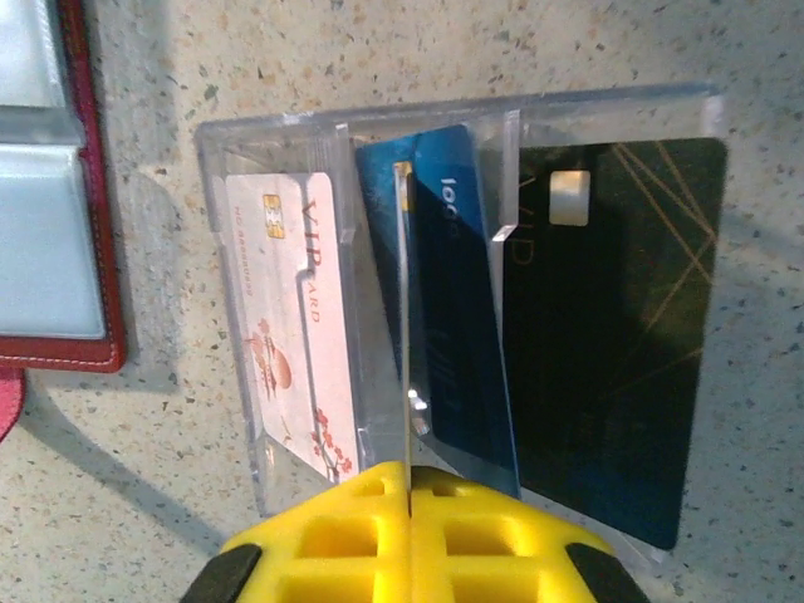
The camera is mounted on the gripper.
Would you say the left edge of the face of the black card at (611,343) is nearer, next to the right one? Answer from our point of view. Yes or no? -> No
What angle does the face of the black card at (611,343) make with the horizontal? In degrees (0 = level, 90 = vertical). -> 36 degrees
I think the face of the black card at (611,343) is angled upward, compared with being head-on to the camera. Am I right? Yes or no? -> No
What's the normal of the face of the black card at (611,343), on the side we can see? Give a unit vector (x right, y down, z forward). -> x=-0.63, y=0.25, z=-0.73
